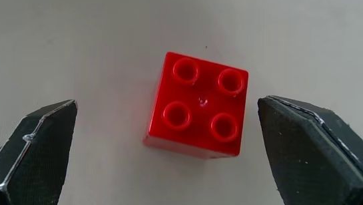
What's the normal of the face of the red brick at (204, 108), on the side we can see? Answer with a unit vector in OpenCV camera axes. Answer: x=0.14, y=-0.24, z=-0.96
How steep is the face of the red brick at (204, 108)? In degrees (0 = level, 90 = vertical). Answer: 3 degrees
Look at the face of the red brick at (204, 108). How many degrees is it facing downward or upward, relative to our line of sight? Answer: 13 degrees up
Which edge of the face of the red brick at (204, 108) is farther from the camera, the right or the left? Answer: right
